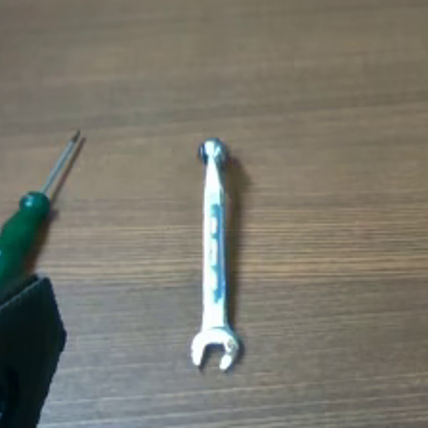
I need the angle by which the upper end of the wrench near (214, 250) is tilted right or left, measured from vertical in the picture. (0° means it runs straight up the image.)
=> 0°.
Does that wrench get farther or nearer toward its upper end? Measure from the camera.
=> Farther.
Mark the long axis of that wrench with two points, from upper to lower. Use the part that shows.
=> (215, 138) and (215, 371)
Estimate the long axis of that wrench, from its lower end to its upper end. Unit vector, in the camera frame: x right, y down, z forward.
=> [-0.01, -0.81, 0.58]
